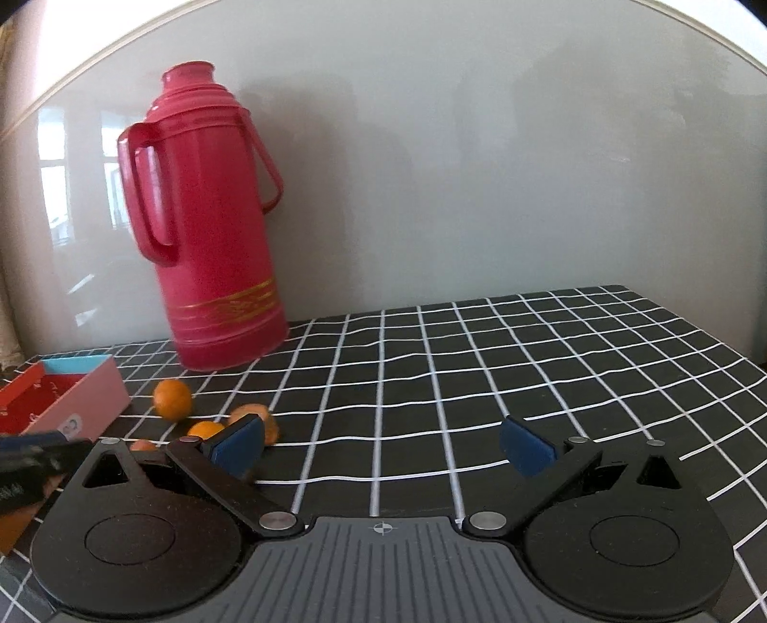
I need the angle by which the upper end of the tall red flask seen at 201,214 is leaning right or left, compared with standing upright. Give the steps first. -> Ends: upper 185,63; lower 238,365
Axis, lower to upper (right, down, forward): (-0.12, -0.94, -0.33)
Up: (-0.12, -0.93, -0.34)
Result: 0°
